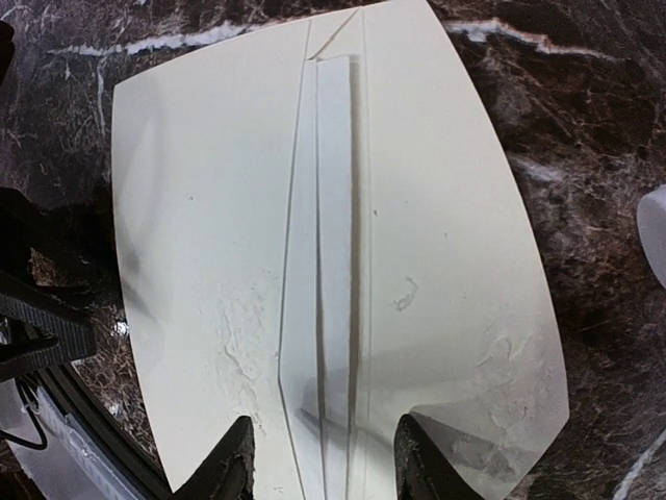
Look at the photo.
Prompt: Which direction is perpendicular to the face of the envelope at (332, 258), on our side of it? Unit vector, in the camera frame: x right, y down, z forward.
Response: x=-0.38, y=0.15, z=-0.92

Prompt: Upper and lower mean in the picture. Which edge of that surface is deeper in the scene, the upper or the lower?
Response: Lower

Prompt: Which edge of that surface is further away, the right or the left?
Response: Left

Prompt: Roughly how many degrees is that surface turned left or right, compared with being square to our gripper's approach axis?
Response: 24° left

